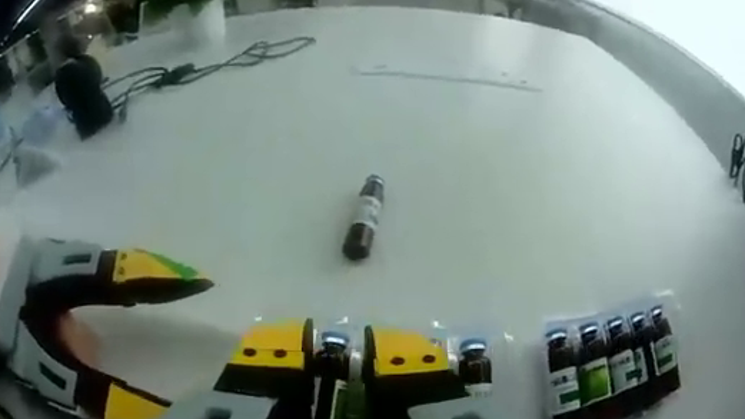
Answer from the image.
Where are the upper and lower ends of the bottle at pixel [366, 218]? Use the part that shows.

[377, 175] and [354, 260]

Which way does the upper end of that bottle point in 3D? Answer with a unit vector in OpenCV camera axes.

x=0.19, y=-0.74, z=0.65

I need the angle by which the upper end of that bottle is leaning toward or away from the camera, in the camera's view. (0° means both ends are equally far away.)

away by 39 deg

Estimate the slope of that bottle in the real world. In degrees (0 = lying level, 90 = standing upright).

0 deg

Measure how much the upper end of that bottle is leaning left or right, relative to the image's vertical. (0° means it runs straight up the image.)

right by 15 deg

